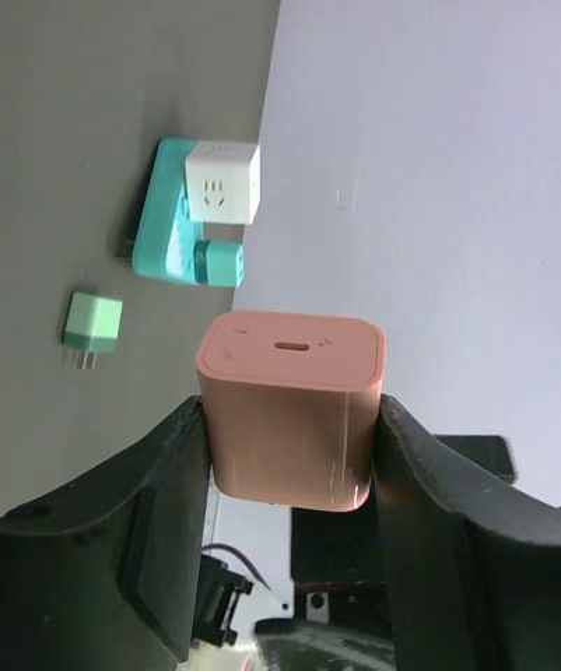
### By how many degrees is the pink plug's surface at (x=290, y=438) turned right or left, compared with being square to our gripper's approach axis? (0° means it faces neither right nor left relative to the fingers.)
7 deg left

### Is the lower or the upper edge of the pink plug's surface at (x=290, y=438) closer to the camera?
upper

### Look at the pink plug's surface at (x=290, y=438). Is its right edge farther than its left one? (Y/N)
N

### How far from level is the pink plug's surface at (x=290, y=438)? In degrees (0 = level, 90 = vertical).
78 deg

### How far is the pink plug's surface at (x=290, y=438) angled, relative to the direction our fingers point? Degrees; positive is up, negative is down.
14

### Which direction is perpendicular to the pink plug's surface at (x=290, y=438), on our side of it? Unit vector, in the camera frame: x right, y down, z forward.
x=-0.14, y=0.59, z=-0.80

